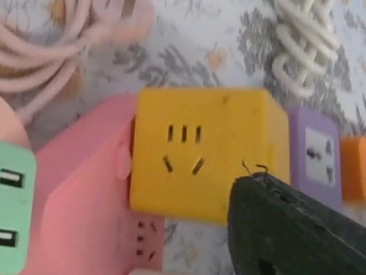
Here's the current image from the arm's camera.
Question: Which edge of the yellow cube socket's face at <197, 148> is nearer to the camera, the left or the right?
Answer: Right

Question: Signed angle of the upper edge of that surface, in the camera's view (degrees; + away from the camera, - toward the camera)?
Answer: 11

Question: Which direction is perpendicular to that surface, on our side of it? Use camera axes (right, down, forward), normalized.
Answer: (-0.31, -0.19, -0.93)

